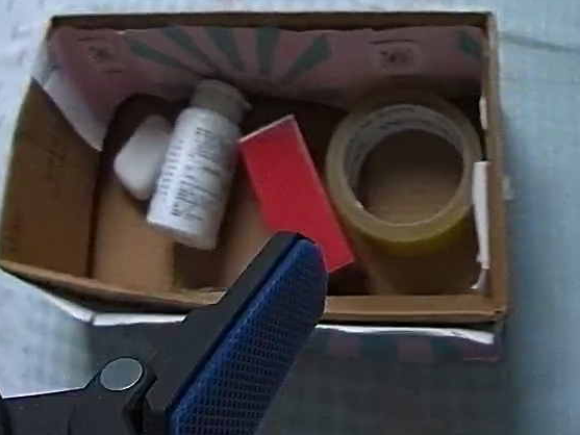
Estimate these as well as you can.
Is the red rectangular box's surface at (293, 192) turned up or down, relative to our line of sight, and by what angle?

up by 19 degrees

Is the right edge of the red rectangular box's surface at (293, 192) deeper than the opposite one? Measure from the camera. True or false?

false

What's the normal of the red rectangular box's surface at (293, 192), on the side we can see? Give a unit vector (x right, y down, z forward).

(-0.33, -0.27, -0.91)

